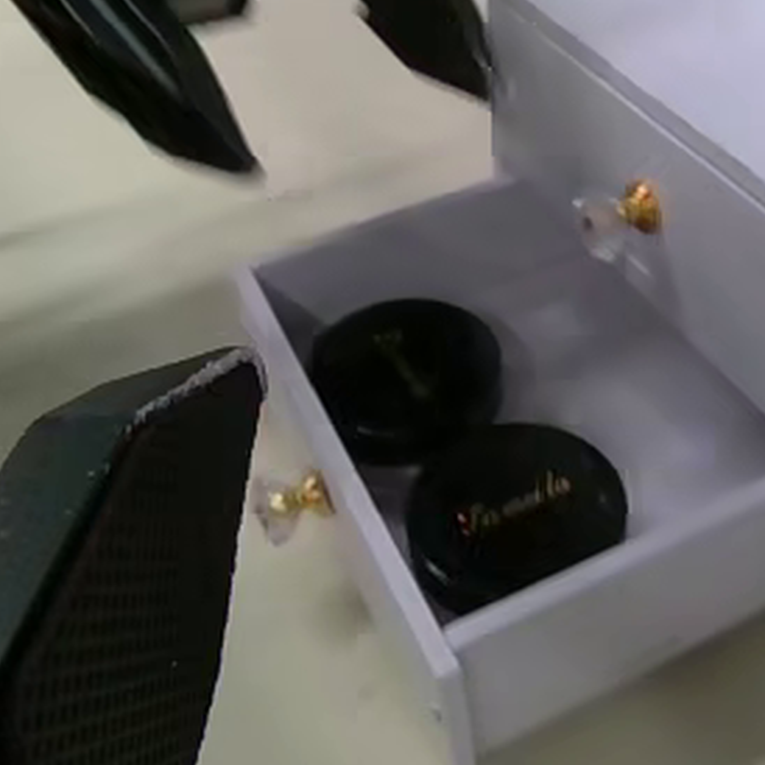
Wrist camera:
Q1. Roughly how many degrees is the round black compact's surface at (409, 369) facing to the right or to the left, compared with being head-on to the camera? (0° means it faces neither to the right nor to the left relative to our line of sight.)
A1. 9 degrees left

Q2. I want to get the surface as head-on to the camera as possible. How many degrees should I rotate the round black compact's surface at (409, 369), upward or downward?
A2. Turn it 42 degrees down

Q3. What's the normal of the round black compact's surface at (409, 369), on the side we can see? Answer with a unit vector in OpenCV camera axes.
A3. [-0.14, -0.66, -0.74]

